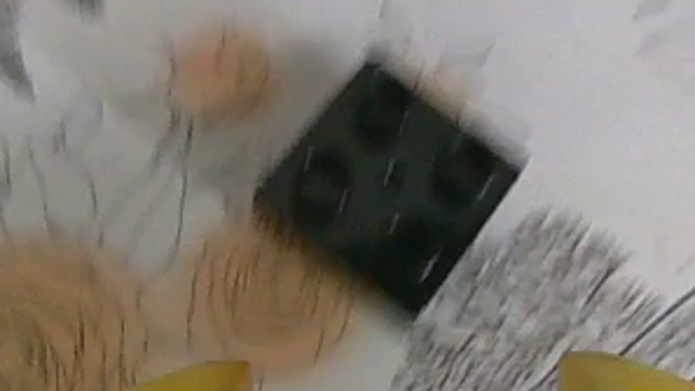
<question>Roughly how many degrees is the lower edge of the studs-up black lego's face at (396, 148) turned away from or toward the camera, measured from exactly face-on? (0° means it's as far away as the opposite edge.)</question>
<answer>toward by 15°</answer>
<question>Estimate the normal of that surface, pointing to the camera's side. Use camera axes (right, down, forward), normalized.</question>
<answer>[0.08, -0.20, -0.98]</answer>
